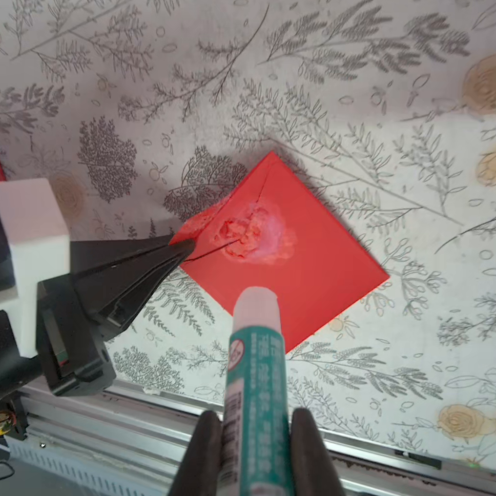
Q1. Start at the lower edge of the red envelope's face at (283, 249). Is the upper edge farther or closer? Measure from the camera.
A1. Closer.

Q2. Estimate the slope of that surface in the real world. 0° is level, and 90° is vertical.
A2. 1°.

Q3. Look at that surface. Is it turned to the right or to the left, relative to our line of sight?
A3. Left.

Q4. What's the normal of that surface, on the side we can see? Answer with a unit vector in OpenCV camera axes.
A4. [-0.31, 0.30, -0.90]

